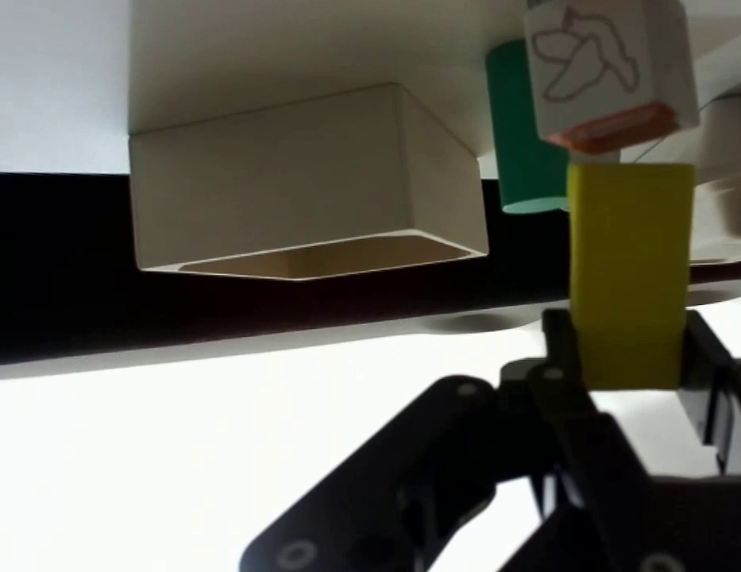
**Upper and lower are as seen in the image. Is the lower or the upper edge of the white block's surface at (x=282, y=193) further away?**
upper

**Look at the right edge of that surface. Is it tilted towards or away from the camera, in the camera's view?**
towards

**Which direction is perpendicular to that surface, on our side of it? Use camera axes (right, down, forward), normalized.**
[-0.41, -0.09, -0.91]

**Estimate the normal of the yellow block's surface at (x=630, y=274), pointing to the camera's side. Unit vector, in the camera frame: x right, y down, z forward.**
[-0.25, 0.23, -0.94]

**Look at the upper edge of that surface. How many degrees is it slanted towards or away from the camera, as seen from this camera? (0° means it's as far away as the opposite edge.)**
towards by 12 degrees

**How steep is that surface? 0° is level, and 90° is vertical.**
73 degrees

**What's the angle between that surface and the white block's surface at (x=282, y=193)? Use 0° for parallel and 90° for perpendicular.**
21 degrees

